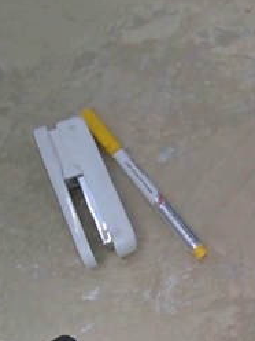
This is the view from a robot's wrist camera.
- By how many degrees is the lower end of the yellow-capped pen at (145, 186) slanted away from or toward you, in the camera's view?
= 14 degrees toward
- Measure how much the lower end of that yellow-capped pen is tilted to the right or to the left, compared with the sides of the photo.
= 40 degrees right
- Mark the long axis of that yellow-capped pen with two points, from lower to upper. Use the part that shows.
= (204, 257) and (82, 110)
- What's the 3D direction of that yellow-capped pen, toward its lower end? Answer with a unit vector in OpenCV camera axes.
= x=0.61, y=0.74, z=-0.28
